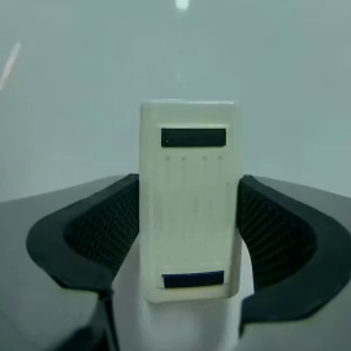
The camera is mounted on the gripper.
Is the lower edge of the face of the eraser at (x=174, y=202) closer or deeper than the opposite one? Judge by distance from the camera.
Deeper

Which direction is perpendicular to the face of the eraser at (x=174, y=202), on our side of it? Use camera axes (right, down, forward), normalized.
x=-0.03, y=0.25, z=-0.97

